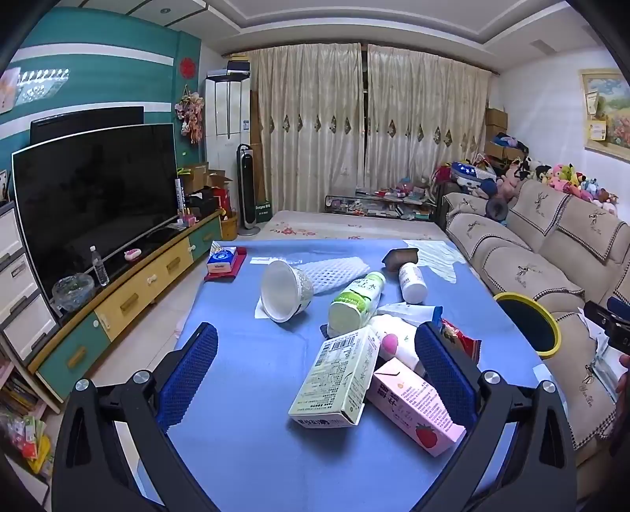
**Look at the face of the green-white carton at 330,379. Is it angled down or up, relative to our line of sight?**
Up

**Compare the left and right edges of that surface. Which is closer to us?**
The right edge

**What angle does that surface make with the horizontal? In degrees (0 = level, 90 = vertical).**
41°

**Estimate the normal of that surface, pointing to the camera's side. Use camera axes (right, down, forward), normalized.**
[-0.61, -0.77, -0.17]

